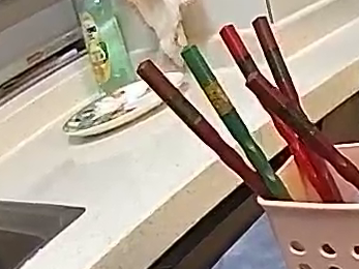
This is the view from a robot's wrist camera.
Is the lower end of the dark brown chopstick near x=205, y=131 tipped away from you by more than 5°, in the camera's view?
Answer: yes
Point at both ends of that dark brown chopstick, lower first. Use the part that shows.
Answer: x=272, y=198 and x=140, y=63
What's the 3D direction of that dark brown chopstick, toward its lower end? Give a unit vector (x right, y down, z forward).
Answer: [0.69, 0.66, 0.30]
